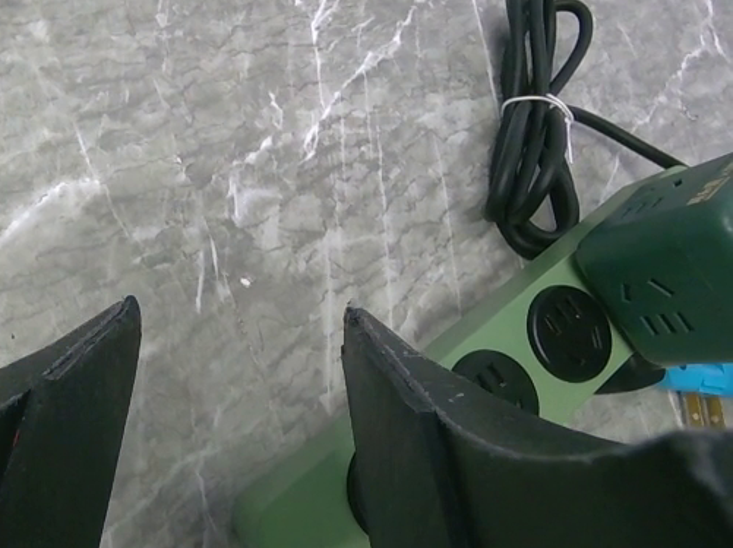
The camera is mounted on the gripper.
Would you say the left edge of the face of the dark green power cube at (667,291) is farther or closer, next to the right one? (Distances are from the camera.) farther
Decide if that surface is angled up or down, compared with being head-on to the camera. down
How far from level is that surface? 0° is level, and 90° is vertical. 78 degrees
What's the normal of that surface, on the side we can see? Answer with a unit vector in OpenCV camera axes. (-0.75, 0.54, -0.38)
